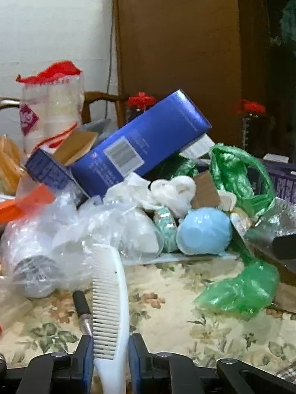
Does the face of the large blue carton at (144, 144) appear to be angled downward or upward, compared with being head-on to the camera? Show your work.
Normal (right, down, forward): x=0.00, y=-0.07, z=-1.00
Result: Up.

